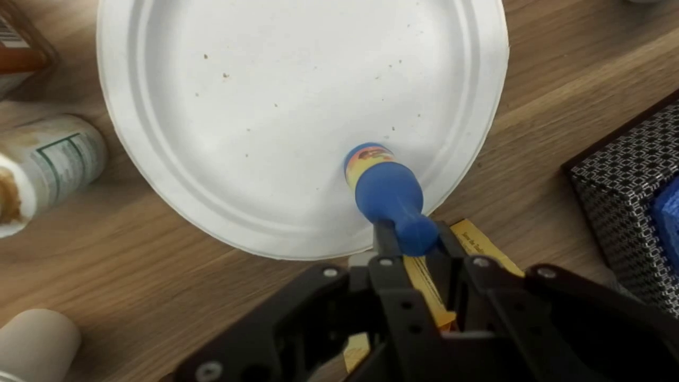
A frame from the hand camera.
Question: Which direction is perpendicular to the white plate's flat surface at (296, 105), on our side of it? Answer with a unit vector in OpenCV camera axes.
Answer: [0.13, 0.34, -0.93]

